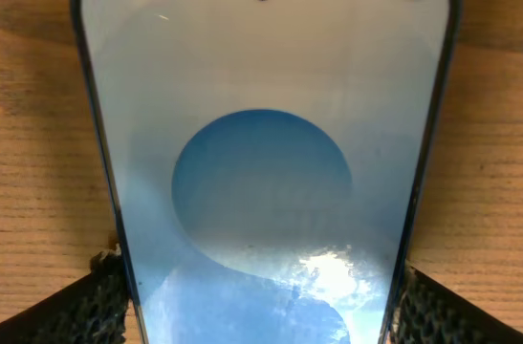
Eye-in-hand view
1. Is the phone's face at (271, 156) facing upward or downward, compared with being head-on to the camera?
down
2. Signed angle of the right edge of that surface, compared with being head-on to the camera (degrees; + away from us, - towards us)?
0
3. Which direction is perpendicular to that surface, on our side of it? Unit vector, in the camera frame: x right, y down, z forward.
(-0.03, 0.36, -0.93)
